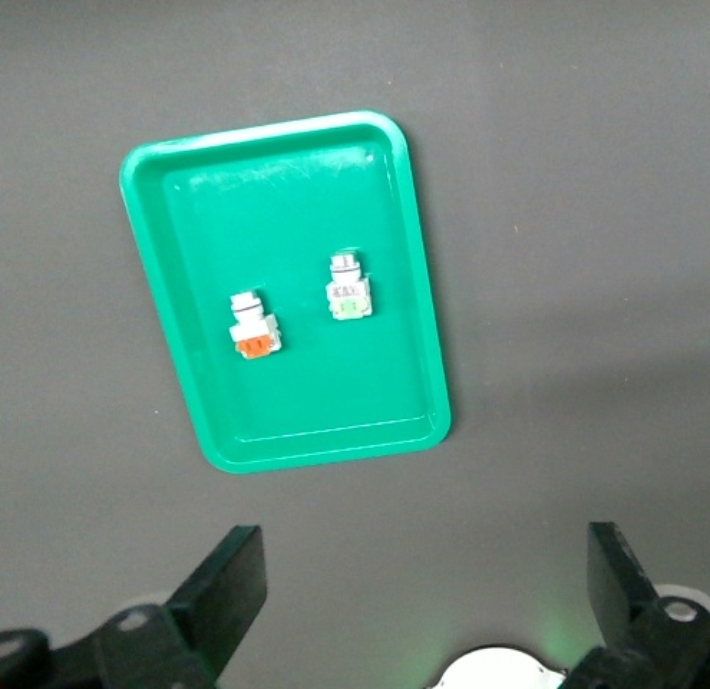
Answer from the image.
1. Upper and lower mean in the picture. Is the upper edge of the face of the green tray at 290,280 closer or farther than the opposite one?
Closer.
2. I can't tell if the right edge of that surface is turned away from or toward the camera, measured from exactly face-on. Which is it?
Toward.
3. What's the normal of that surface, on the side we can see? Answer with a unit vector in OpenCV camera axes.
x=-0.17, y=0.28, z=-0.94
